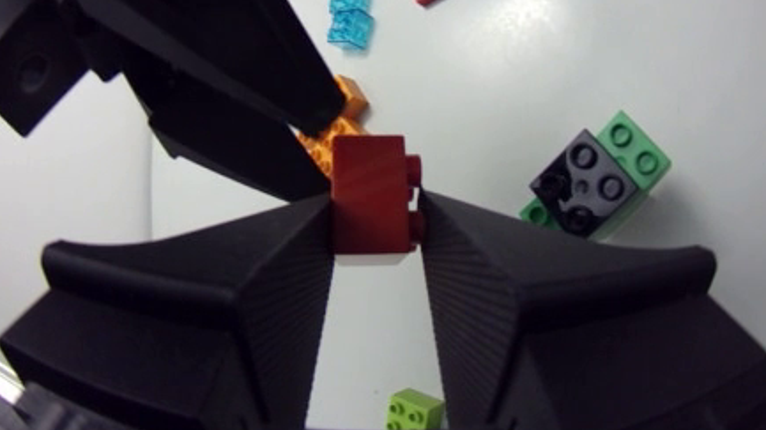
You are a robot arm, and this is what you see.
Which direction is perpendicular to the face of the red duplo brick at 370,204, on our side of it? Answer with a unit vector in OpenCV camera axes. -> (0.03, -0.14, -0.99)
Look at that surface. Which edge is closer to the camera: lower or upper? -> The lower edge
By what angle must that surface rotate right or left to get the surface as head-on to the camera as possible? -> 0 deg
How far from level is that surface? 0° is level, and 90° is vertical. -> 43 deg
